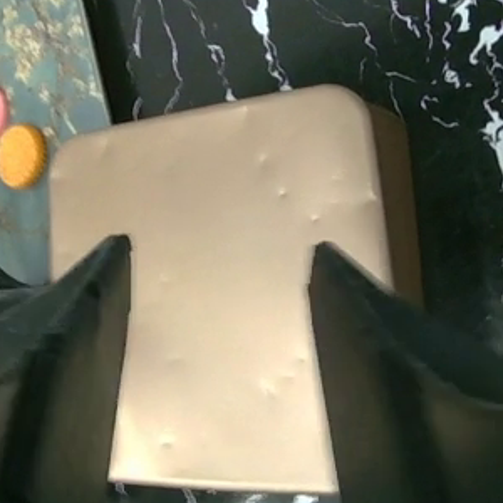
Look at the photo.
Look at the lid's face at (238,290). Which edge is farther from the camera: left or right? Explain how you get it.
Normal (right, down, forward): (-0.46, 0.04, -0.89)
Result: The left edge

